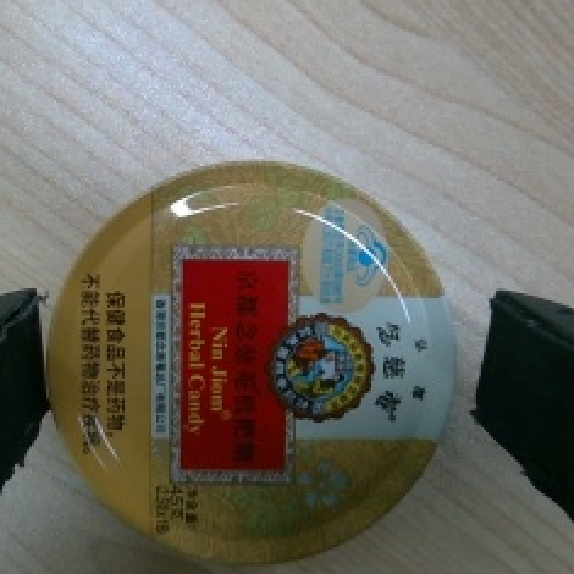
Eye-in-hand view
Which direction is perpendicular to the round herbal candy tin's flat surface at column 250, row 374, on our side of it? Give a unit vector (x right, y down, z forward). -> x=0.15, y=0.06, z=-0.99
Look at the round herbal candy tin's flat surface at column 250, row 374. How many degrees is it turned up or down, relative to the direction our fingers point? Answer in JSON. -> {"direction": "up", "degrees": 15}
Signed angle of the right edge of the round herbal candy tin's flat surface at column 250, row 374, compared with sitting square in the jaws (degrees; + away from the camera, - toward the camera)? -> 0
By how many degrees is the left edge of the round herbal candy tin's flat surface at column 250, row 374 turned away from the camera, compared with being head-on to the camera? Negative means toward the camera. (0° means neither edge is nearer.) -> -5
